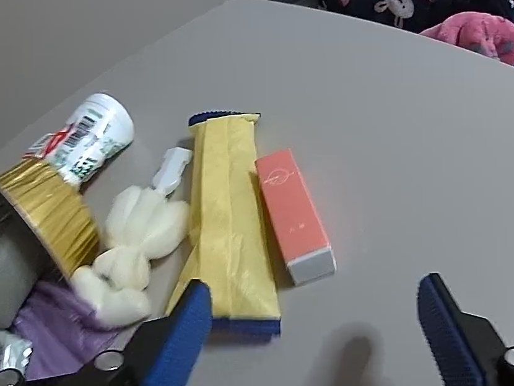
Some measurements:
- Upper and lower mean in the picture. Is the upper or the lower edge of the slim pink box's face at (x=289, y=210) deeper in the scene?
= upper
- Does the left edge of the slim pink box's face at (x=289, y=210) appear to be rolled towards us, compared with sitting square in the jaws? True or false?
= false
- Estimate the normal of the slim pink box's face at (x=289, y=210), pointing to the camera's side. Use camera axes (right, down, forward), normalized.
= [-0.29, -0.65, -0.70]
